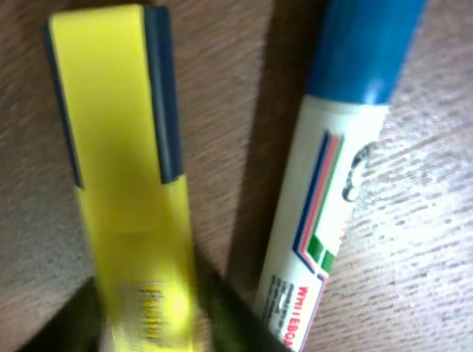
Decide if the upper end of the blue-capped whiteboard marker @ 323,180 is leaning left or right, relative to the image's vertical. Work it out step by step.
Ends: upper 377,0; lower 274,341
Result: right
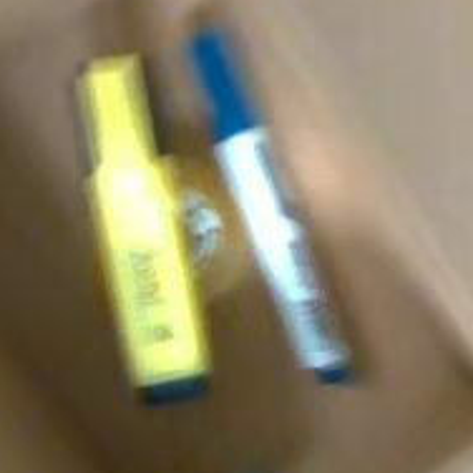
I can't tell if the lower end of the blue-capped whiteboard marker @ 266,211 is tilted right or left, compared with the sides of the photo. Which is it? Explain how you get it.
Ends: lower 332,385; upper 198,30
Result: right
